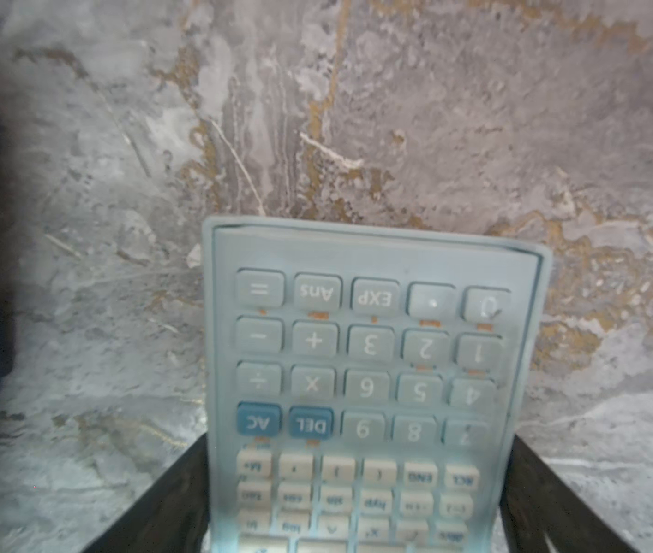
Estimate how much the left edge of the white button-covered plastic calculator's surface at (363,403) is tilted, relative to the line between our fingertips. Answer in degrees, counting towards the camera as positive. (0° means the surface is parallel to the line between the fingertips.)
0
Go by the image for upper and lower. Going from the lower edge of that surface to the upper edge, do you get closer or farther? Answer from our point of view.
closer
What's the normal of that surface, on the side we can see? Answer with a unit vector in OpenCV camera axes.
(-0.07, 0.22, -0.97)
